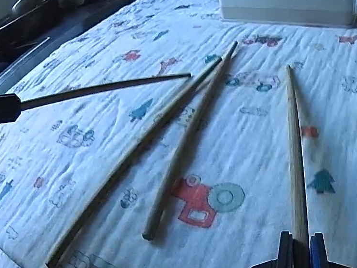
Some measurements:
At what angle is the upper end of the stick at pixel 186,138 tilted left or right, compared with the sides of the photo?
25° right
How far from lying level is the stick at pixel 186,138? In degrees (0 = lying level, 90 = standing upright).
1°
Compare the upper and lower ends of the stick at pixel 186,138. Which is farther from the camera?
upper
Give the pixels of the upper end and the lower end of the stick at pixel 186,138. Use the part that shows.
237,42 and 145,239
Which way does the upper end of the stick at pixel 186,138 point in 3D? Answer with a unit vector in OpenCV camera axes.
x=0.34, y=-0.67, z=0.66
